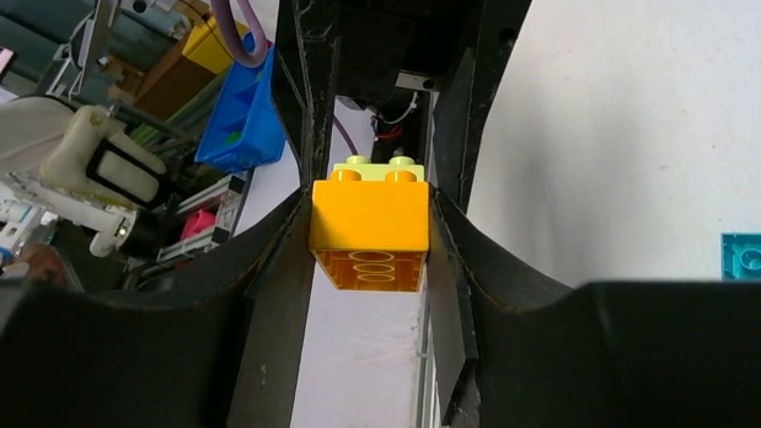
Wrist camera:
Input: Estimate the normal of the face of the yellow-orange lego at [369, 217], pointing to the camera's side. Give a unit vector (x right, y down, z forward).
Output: (-0.06, -0.19, -0.98)
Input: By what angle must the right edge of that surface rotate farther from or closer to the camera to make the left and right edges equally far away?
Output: Turn it farther from the camera by 5 deg
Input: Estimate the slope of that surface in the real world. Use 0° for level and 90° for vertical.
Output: 45 deg
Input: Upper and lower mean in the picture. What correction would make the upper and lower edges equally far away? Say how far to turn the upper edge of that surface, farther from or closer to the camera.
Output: Turn it closer to the camera by 10 deg
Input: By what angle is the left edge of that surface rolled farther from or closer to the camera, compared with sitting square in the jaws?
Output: Farther by 2 deg
